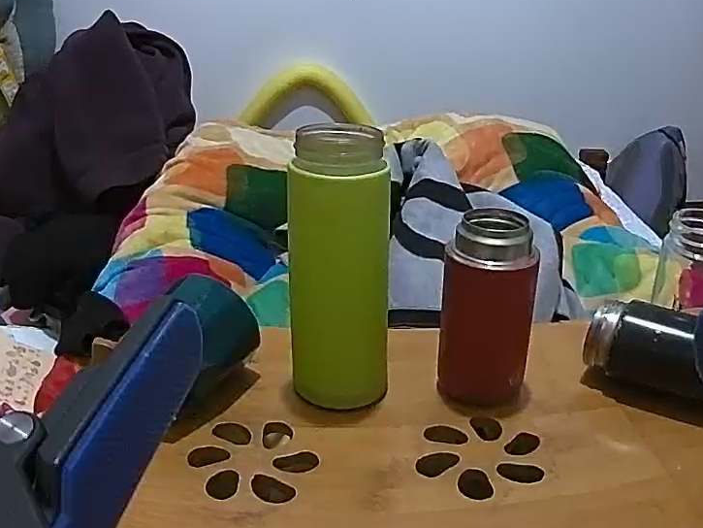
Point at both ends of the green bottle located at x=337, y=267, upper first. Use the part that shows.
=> x=342, y=124 and x=337, y=409
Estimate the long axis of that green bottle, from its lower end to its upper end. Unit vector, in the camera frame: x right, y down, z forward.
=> x=0.03, y=-0.92, z=-0.40
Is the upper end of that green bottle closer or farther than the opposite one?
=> Closer.
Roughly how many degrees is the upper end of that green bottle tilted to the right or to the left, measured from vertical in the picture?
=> 1° to the right.
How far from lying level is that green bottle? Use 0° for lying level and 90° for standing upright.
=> 88°.
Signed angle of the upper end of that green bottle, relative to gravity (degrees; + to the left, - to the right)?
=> -1
